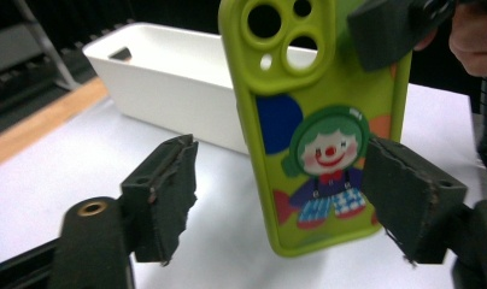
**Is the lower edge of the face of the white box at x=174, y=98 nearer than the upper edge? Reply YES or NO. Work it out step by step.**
Normal (right, down, forward): (-0.45, 0.68, -0.58)
Result: NO

